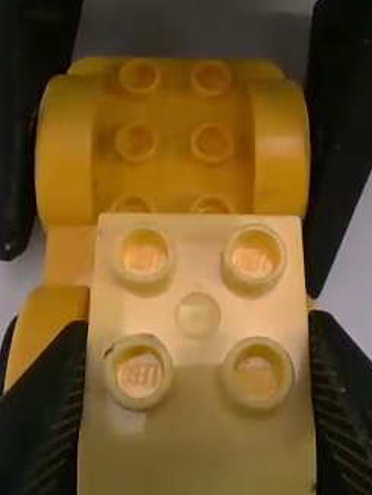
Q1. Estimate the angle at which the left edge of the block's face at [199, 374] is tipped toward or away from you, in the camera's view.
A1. 0 deg

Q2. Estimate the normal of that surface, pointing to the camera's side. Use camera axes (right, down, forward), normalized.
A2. x=-0.01, y=-0.21, z=-0.98

